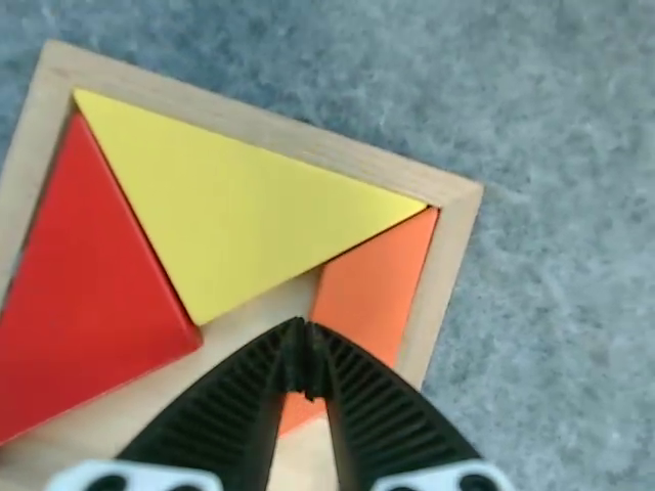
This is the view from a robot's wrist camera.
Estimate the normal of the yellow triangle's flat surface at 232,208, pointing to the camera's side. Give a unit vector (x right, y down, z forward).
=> x=0.00, y=0.11, z=-0.99
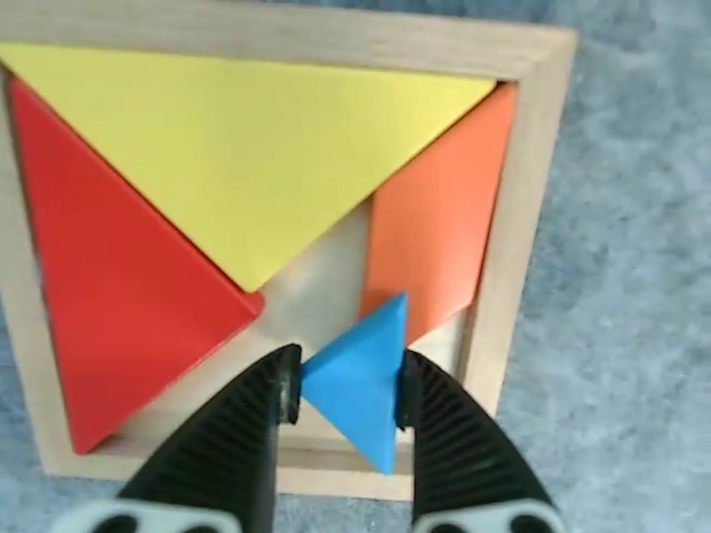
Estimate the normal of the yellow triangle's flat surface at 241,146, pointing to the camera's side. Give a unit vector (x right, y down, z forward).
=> x=-0.06, y=0.36, z=-0.93
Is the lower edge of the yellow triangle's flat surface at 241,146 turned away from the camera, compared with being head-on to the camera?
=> Yes
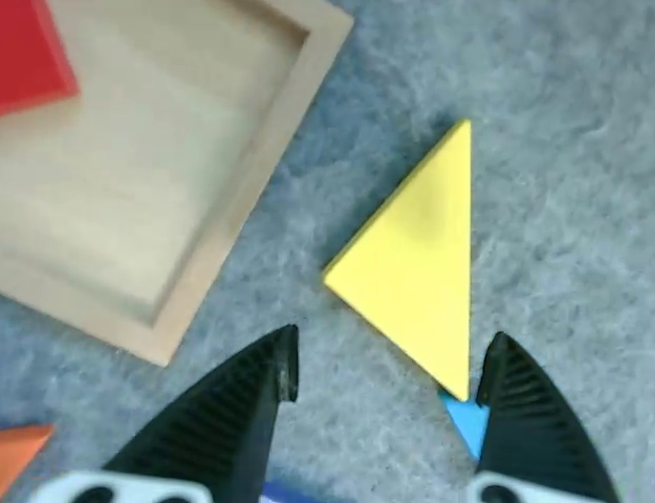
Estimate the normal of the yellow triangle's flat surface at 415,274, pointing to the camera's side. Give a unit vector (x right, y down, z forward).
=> x=0.13, y=0.16, z=-0.98
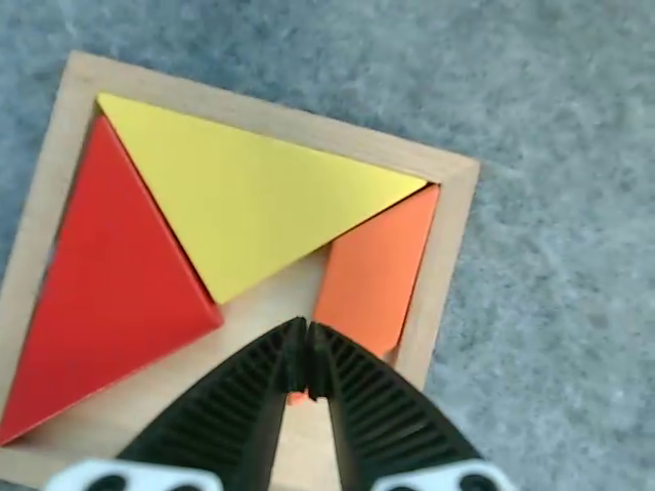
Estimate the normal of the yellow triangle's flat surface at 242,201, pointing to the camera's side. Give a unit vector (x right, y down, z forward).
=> x=0.03, y=-0.06, z=-1.00
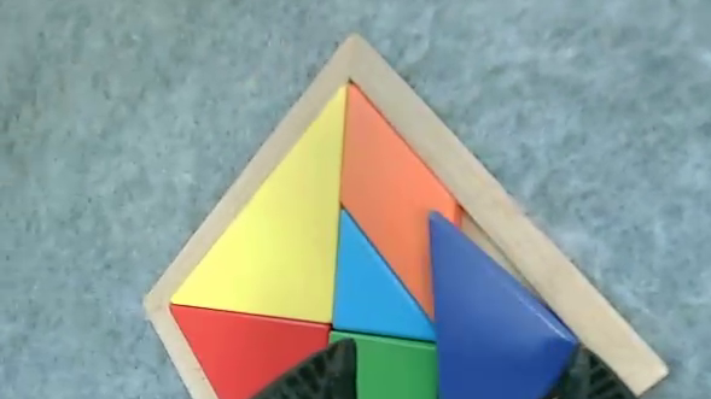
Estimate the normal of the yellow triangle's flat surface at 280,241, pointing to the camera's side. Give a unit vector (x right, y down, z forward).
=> x=-0.59, y=-0.15, z=-0.79
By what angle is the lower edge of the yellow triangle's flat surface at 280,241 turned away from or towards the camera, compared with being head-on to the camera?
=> 7 deg towards
